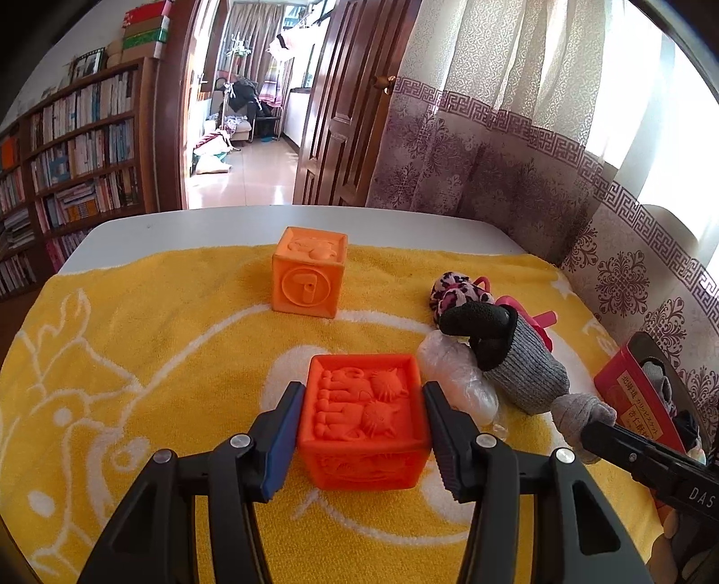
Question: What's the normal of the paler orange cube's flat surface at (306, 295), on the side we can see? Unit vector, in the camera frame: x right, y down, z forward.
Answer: (0.02, 0.53, -0.84)

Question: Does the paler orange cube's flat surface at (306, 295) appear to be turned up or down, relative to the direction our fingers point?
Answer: Down

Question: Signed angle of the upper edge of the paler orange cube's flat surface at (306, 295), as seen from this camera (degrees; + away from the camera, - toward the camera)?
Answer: -33

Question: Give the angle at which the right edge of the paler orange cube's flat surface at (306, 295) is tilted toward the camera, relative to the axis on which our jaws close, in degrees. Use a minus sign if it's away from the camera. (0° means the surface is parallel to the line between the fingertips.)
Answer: -2

